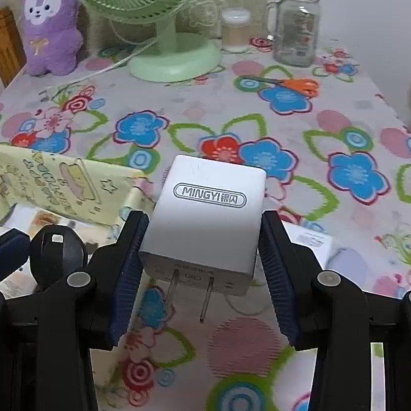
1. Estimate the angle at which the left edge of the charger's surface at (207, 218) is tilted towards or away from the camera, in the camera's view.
1° towards
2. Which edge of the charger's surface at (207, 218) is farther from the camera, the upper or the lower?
upper
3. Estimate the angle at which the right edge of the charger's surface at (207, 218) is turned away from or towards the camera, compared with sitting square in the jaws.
0°
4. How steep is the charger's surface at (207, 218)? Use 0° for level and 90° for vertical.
6°
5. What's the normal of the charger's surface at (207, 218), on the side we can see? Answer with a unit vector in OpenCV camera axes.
[0.01, -0.51, -0.86]
